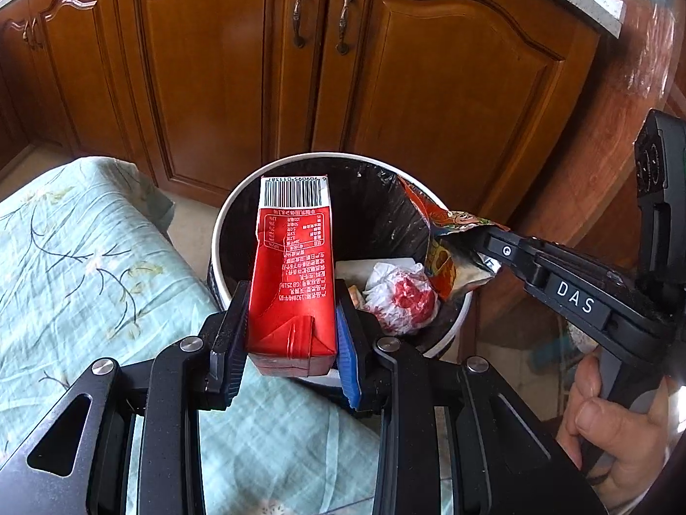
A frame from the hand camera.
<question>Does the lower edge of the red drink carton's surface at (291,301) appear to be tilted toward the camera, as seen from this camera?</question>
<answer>Yes</answer>
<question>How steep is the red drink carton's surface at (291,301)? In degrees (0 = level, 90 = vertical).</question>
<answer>7°</answer>
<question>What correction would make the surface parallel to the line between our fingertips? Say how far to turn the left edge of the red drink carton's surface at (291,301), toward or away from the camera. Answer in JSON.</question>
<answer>{"turn": "toward", "degrees": 5}</answer>
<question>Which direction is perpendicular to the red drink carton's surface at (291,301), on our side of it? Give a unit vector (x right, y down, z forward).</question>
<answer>(0.06, -0.57, -0.82)</answer>
